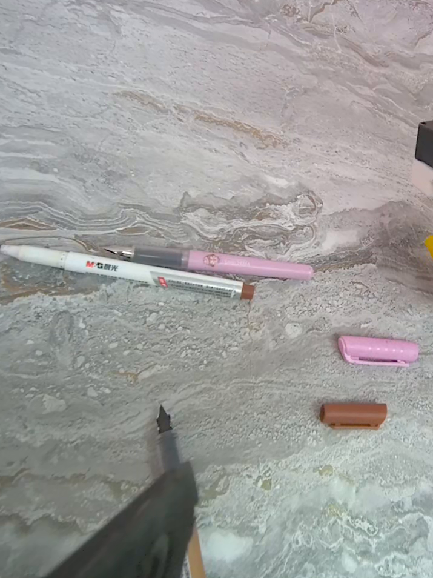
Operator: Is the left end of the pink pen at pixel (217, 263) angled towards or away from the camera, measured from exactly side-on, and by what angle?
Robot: 1 degree towards the camera.
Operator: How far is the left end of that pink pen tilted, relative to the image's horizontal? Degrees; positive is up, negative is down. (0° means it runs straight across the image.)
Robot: 6
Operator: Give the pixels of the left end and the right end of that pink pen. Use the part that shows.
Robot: (103, 251) and (313, 273)
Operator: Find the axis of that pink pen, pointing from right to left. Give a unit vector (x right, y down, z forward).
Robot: (-0.99, -0.10, -0.03)
